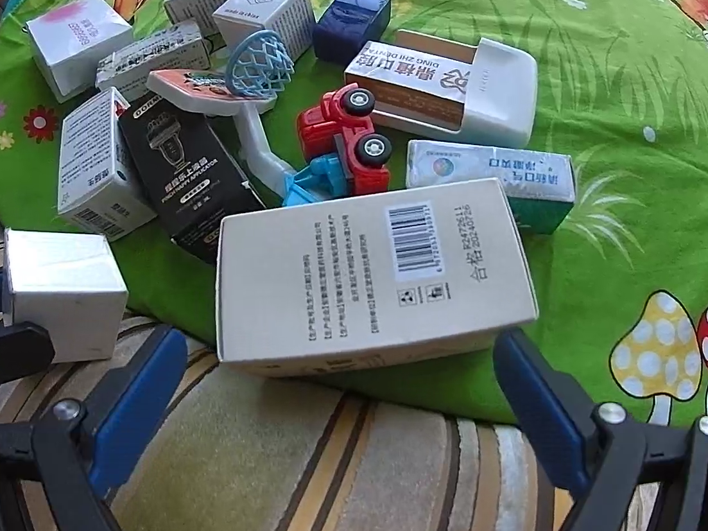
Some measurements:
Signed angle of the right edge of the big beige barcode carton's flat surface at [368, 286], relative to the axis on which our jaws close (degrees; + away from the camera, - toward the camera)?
-6
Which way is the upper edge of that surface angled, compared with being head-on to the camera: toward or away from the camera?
away
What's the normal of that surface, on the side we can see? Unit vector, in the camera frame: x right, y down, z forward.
[-0.07, -0.27, -0.96]
